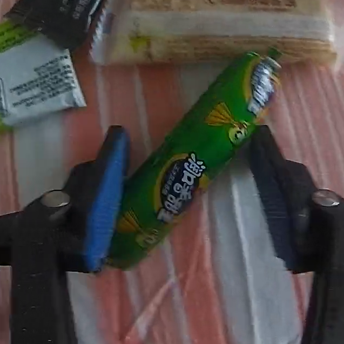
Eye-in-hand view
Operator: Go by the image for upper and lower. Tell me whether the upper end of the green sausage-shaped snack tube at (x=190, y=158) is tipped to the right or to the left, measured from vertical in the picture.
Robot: right
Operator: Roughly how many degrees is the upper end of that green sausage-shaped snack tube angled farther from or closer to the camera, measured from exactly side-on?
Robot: 0°
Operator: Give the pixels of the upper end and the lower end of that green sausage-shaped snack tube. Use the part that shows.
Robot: (x=270, y=47) and (x=104, y=264)
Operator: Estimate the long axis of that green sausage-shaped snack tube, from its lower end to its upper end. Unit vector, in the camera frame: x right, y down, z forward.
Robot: [0.60, -0.80, -0.06]
